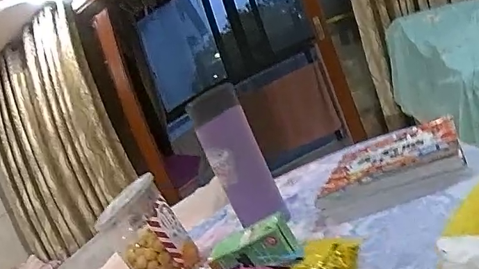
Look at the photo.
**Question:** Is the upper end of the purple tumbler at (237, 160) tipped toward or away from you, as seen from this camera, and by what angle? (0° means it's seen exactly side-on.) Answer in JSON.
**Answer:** {"direction": "toward", "degrees": 5}

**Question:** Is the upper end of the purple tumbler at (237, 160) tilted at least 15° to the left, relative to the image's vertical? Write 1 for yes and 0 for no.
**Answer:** 1

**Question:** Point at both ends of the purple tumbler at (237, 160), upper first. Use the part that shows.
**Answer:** (207, 91) and (270, 229)

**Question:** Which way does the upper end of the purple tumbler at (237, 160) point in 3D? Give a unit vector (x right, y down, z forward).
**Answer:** (-0.44, -0.90, -0.03)

